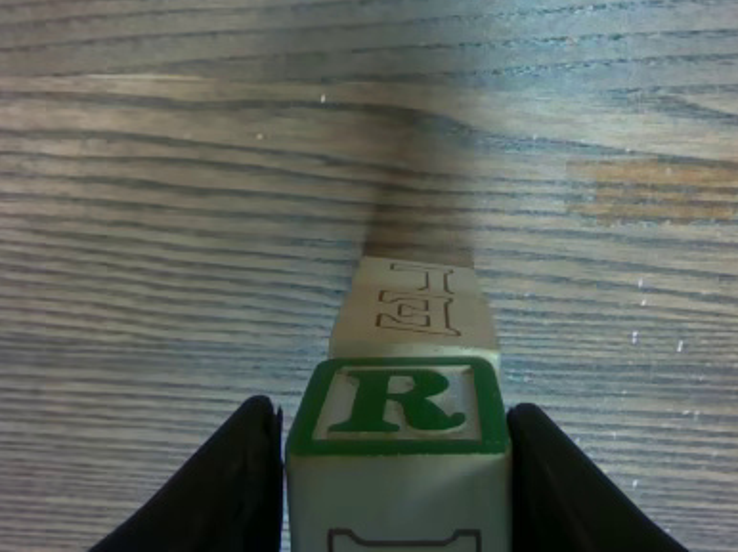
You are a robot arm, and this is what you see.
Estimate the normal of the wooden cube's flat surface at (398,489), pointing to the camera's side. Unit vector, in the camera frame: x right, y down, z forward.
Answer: (-0.06, 0.21, -0.98)
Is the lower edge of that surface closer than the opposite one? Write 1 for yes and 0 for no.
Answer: 0
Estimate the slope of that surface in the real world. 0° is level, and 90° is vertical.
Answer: 5°
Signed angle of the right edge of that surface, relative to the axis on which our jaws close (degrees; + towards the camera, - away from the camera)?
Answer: -1
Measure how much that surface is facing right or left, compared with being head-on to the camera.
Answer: 0°
